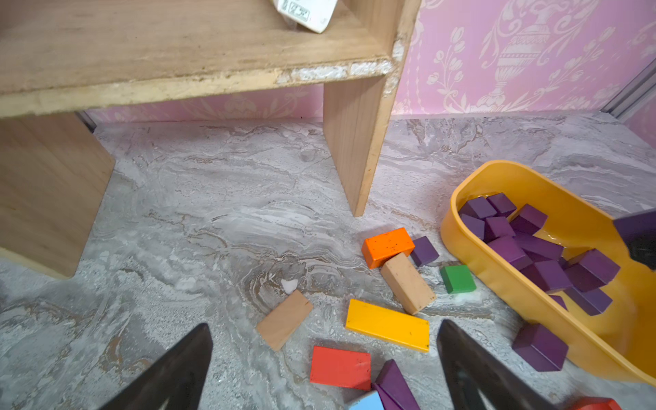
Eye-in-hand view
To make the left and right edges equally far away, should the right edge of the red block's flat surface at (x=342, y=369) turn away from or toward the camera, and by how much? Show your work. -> Normal (right, down, forward): (0.02, -0.57, -0.82)
Result: turn it 4 deg toward the camera
